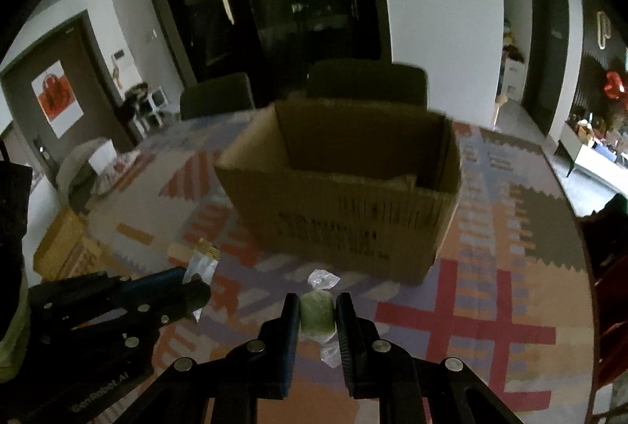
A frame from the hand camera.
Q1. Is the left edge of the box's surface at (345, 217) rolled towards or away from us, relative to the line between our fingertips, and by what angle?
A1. Away by 21 degrees

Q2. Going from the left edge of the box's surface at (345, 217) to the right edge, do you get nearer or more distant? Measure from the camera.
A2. Nearer

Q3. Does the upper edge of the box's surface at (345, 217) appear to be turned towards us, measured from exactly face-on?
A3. Yes

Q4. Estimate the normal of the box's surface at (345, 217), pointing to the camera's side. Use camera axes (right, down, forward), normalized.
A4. (-0.37, 0.74, -0.57)

